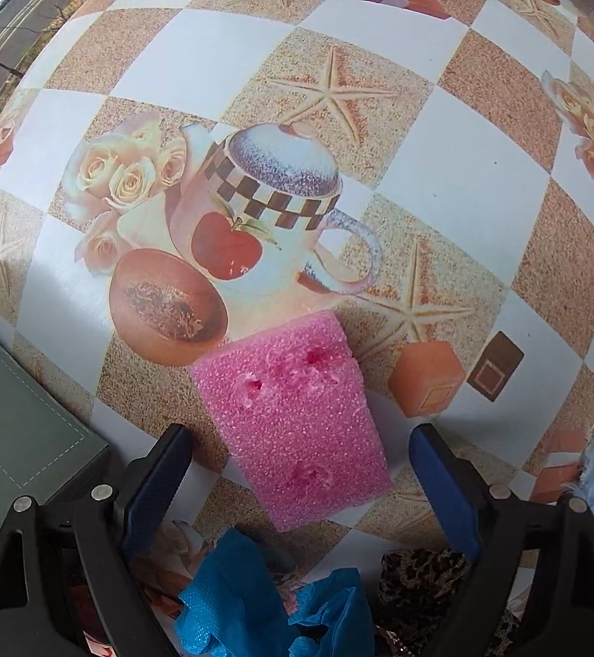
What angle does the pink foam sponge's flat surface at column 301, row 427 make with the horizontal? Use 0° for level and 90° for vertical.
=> 4 deg.
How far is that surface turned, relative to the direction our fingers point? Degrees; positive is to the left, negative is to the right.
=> -1
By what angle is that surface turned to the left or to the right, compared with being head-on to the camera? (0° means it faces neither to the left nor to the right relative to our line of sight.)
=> Right by 2 deg.
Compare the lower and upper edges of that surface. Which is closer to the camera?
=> Upper.
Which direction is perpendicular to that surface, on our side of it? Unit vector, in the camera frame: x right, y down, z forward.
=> [0.02, 0.11, -0.99]
